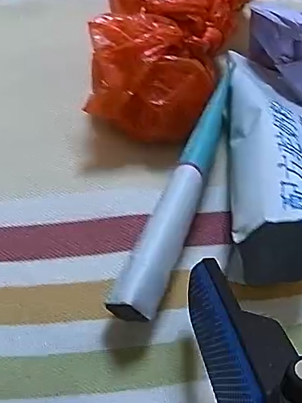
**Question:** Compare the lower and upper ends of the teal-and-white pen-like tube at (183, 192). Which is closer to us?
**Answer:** Lower

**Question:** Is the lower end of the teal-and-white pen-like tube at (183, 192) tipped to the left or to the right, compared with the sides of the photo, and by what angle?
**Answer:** Left by 23 degrees

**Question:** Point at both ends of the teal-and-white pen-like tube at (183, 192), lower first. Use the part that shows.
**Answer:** (126, 320) and (235, 62)

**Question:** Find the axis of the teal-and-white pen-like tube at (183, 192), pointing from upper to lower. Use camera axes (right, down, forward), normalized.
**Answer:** x=-0.35, y=0.73, z=-0.59

